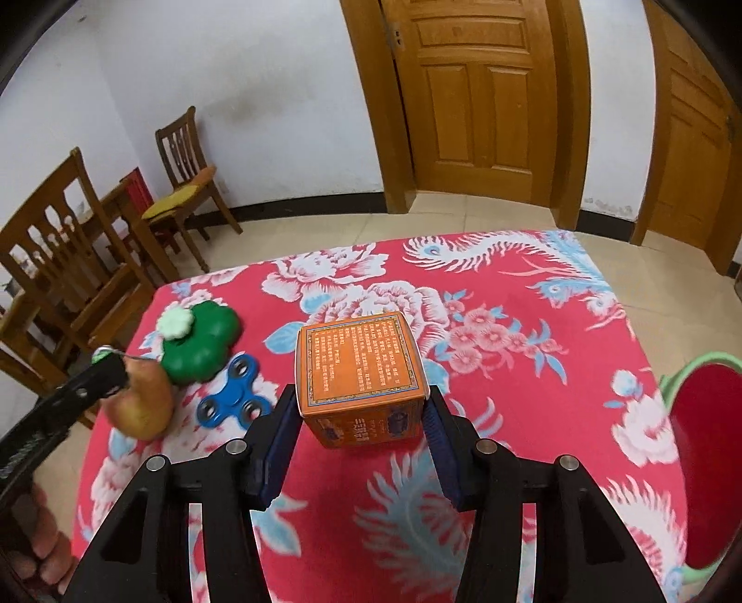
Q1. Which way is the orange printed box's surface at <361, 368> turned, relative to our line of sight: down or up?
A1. Up.

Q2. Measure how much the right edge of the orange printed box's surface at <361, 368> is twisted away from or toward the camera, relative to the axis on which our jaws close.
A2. Toward by 7 deg.

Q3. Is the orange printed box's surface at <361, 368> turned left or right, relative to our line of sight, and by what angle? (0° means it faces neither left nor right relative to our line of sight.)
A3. Left by 8 deg.

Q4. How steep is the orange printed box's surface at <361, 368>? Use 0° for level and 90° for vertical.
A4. 6 deg.

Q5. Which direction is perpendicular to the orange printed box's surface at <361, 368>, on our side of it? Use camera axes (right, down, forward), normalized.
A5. x=-0.09, y=-0.70, z=-0.71

